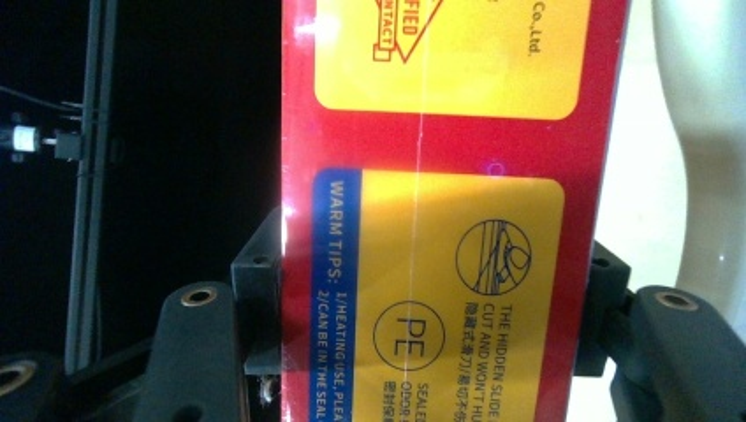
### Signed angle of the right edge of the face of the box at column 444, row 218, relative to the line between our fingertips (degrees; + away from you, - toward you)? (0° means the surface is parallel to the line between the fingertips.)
-2

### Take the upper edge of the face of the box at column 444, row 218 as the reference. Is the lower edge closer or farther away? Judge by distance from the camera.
farther away

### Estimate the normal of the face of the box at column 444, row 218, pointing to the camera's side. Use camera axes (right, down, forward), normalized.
[-0.03, 0.22, -0.98]

